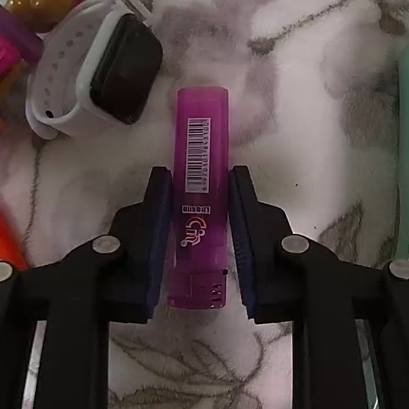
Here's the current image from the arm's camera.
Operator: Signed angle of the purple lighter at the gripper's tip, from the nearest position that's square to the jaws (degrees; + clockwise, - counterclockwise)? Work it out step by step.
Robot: Ends: upper (201,86); lower (198,308)
Axis, lower to upper (right, down, forward): x=0.01, y=-1.00, z=-0.05
Fingers: x=-0.02, y=-0.56, z=0.83
Result: 1
